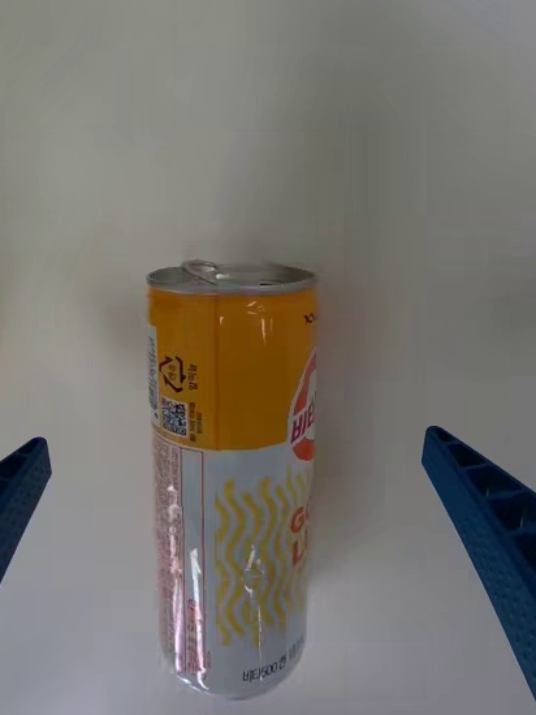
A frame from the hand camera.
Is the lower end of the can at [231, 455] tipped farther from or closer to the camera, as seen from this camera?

Farther.

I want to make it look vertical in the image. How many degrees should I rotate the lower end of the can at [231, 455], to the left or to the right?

Turn it right by 2°.

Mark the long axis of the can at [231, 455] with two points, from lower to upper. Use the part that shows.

[224, 697] and [236, 262]

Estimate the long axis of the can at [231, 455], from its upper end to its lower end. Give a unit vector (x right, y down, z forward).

[-0.04, 0.96, 0.29]

